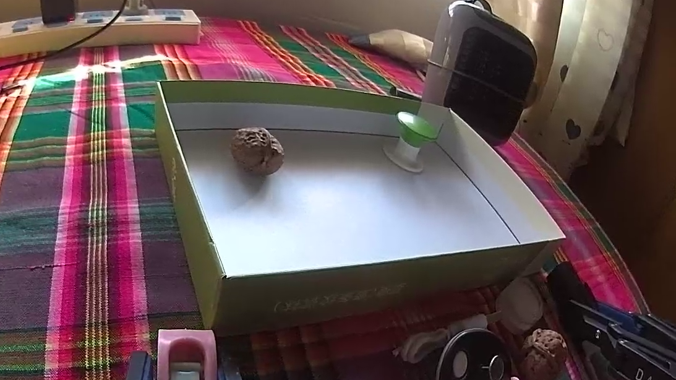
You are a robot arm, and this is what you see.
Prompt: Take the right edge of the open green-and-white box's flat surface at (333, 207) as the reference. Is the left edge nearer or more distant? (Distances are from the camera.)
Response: nearer

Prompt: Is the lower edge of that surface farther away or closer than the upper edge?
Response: closer

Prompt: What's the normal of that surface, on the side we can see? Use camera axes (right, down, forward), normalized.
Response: (0.34, -0.76, -0.56)

